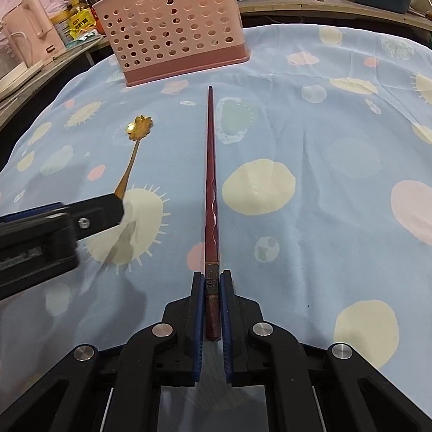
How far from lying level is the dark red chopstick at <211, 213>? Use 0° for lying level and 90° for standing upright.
2°
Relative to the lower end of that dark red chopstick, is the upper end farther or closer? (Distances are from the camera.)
farther
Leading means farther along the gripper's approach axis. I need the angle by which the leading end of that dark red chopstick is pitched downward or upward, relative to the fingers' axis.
38° up
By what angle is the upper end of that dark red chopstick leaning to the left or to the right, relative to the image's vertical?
1° left
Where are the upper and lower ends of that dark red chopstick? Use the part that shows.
<210, 86> and <212, 340>
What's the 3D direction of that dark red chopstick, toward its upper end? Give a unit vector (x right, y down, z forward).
(-0.02, -0.79, 0.62)
